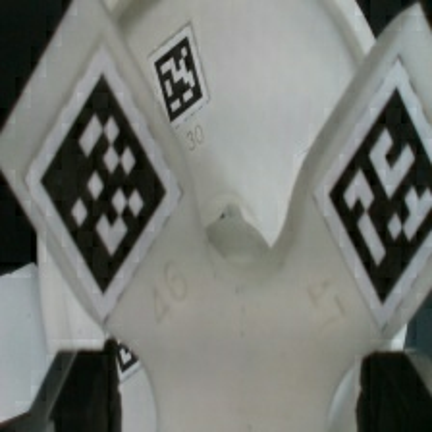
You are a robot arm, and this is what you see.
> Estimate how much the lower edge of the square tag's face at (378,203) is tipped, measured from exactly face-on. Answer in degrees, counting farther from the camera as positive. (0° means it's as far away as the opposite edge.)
11
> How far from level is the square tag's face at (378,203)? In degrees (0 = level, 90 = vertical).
3°
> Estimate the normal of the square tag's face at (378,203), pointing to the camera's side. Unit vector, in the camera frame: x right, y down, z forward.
x=-0.05, y=0.19, z=-0.98
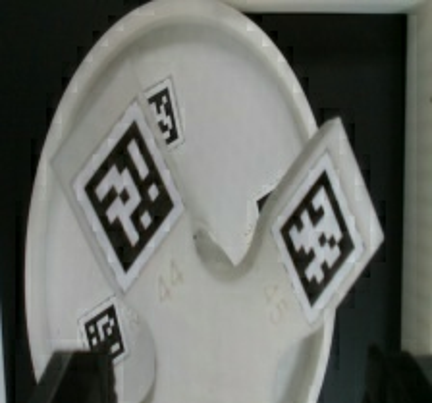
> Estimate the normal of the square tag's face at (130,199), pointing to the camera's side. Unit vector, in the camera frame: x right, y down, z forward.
x=0.12, y=0.08, z=-0.99
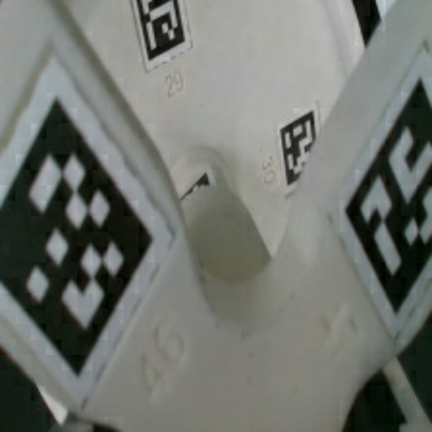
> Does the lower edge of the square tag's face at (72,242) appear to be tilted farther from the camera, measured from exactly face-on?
yes
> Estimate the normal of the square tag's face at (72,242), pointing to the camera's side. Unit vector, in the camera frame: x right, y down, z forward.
x=0.19, y=0.32, z=-0.93
